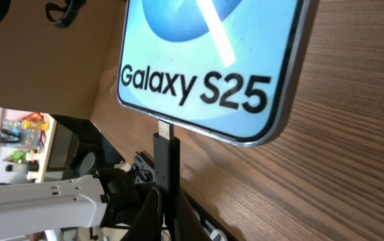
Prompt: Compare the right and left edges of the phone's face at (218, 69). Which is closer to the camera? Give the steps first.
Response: Normal (right, down, forward): x=-0.62, y=-0.01, z=-0.79
Result: right

